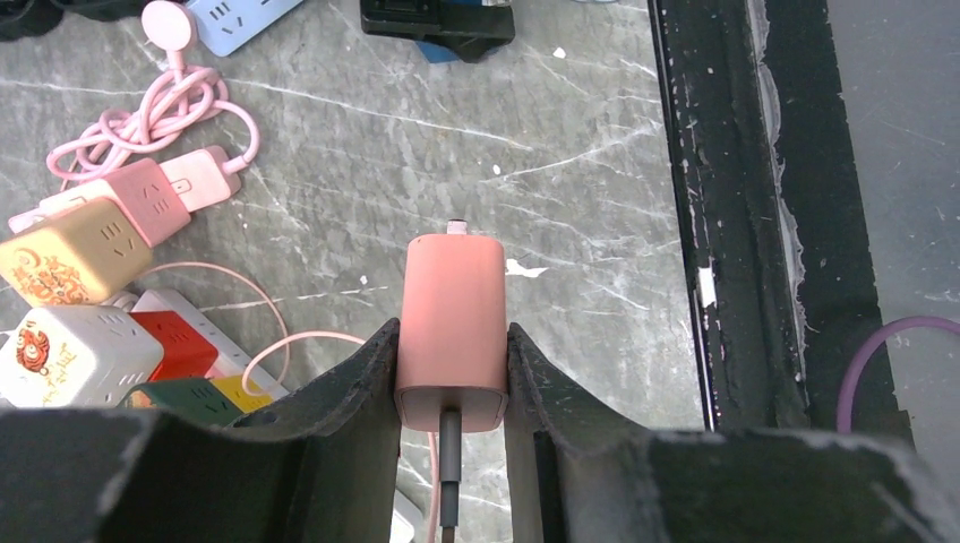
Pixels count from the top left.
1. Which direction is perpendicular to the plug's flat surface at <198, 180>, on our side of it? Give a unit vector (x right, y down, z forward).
x=0.03, y=0.40, z=-0.92
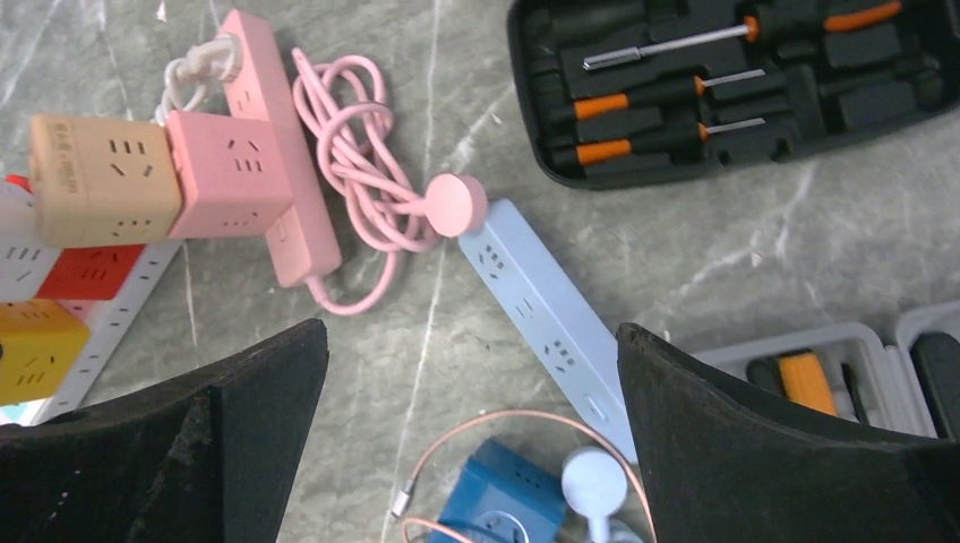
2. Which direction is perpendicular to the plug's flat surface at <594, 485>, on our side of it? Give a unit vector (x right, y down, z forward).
x=-0.15, y=-0.12, z=-0.98
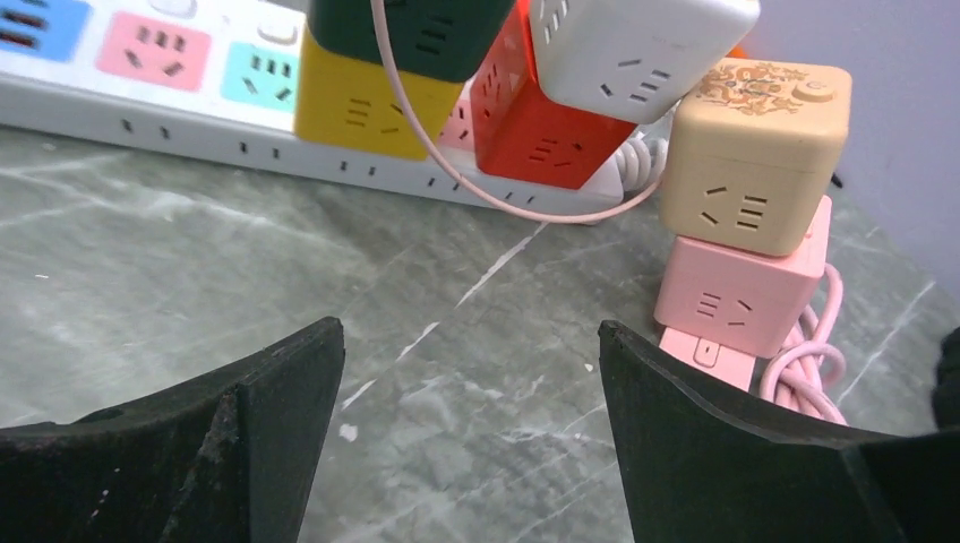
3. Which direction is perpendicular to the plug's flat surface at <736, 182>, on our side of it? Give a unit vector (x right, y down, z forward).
x=-0.47, y=0.66, z=-0.59
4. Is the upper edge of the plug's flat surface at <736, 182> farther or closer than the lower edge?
Closer.
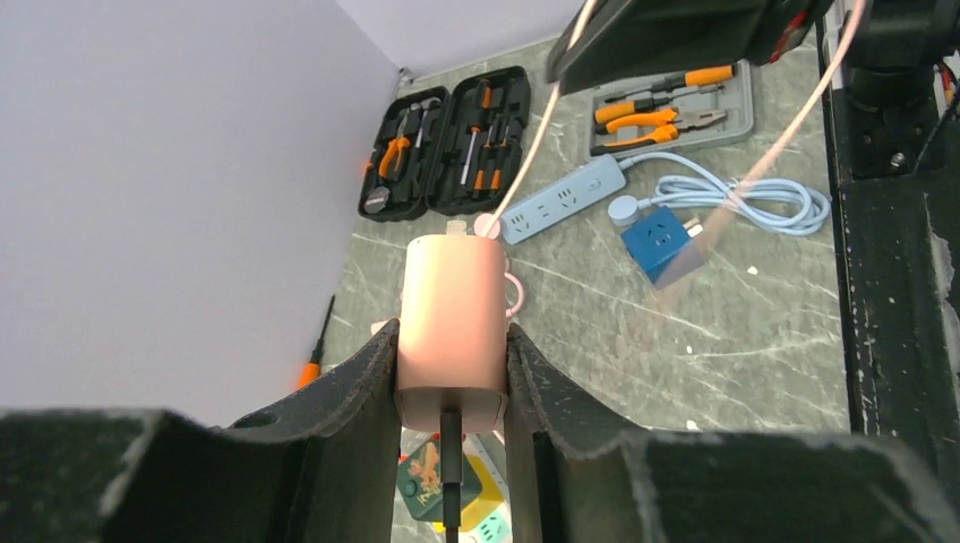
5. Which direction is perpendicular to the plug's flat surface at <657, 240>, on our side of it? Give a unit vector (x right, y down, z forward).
x=-0.50, y=-0.36, z=-0.78
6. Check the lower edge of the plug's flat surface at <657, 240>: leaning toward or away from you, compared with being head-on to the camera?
Toward.
